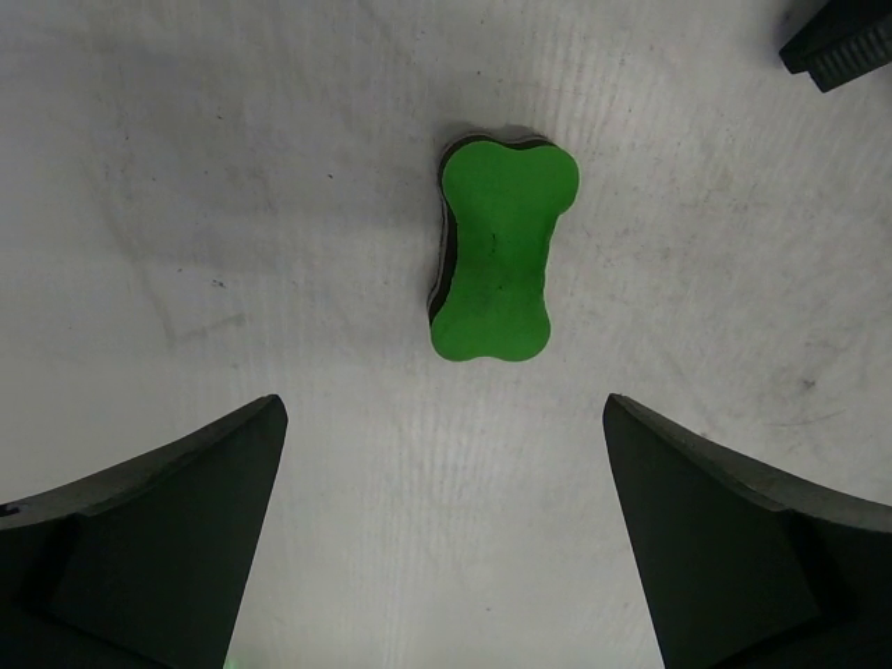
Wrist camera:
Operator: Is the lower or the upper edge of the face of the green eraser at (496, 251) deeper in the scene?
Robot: Lower
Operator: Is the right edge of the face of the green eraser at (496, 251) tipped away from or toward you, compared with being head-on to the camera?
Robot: Away
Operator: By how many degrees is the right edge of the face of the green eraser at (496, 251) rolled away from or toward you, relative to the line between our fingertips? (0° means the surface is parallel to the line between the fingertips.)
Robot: 5 degrees away
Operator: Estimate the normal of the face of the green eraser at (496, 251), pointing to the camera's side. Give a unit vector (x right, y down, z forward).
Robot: (0.08, 0.51, -0.86)
